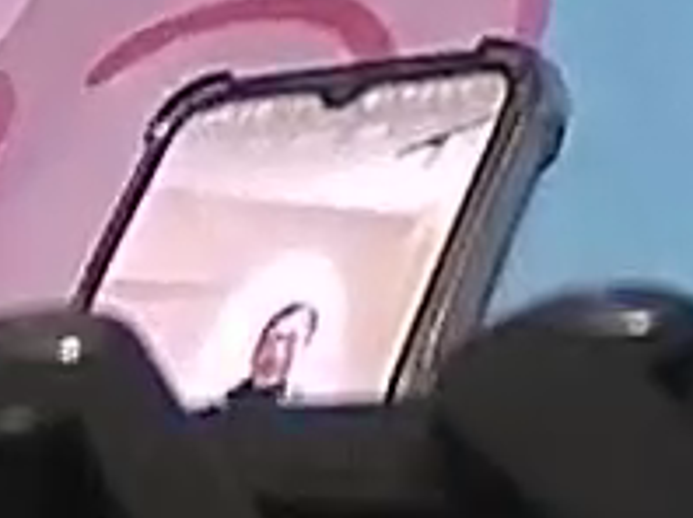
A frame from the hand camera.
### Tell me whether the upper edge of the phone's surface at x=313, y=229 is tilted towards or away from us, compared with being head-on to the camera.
away from us

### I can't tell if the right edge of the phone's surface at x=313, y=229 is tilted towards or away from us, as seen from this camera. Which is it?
towards us

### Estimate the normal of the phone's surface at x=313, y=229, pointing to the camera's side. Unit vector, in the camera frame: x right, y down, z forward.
x=-0.50, y=-0.69, z=-0.52

